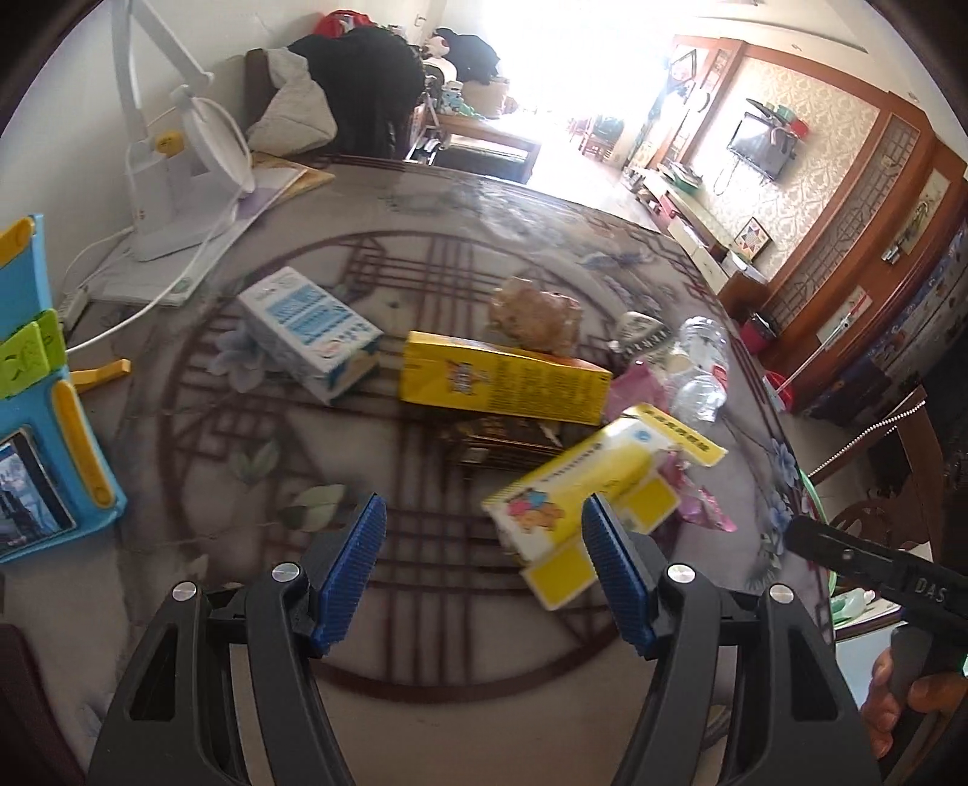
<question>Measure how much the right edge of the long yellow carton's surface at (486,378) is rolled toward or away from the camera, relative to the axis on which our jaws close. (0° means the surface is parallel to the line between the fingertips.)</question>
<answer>9 degrees away</answer>
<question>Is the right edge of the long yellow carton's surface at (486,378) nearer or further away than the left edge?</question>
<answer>further away</answer>
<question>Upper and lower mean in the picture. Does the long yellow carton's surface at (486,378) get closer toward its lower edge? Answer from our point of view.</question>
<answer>no</answer>
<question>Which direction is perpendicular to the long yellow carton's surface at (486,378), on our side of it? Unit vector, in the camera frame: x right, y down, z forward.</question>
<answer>[0.17, 0.19, -0.97]</answer>
